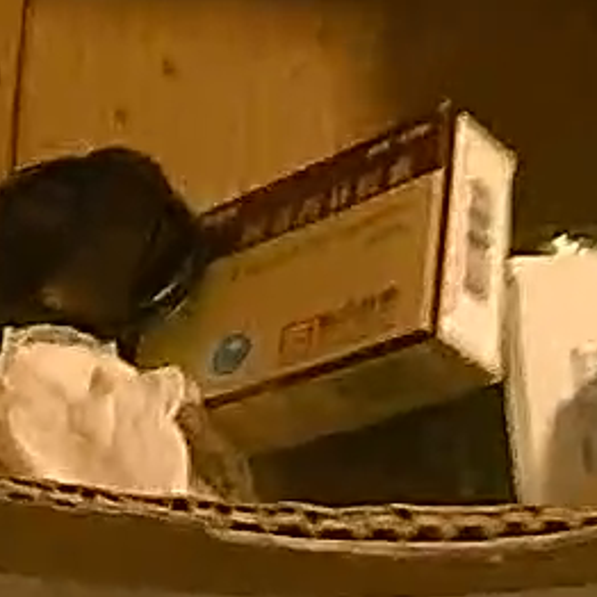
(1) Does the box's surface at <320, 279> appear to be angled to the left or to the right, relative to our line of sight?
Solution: left
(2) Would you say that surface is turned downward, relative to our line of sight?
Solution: no
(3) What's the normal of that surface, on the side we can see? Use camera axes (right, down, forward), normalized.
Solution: [-0.63, -0.50, -0.59]
